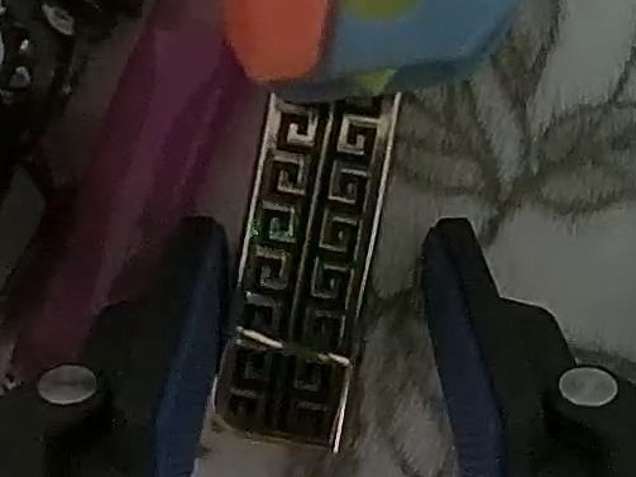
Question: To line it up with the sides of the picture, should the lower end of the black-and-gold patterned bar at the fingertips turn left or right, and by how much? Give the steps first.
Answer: Ends: lower (277, 444); upper (332, 84)
Result: turn it 9° right

